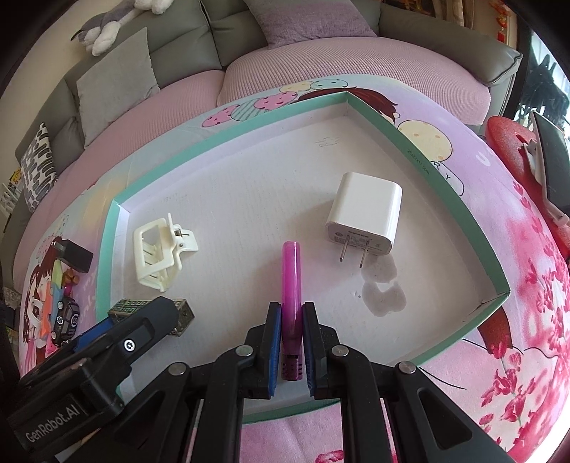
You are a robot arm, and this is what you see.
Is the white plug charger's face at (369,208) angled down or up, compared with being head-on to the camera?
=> Up
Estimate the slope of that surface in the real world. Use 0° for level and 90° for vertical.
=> 3°
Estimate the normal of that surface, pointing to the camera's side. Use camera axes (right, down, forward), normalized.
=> [-0.20, -0.45, -0.87]
